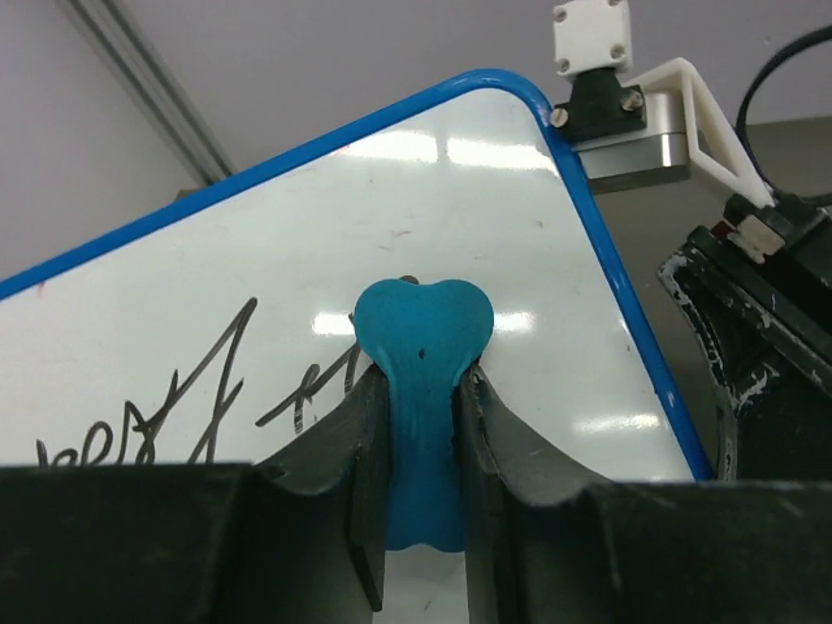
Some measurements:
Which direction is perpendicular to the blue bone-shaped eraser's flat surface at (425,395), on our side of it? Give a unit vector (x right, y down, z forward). (-0.06, -0.24, -0.97)
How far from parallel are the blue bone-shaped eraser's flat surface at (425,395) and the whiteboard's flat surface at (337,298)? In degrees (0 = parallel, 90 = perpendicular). 13 degrees
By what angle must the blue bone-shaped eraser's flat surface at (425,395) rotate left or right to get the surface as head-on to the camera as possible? turn it 2 degrees right
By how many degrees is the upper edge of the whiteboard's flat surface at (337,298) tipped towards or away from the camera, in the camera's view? 3 degrees away
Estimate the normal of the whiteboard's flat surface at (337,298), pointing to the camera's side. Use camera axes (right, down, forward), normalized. (-0.05, -0.03, -1.00)
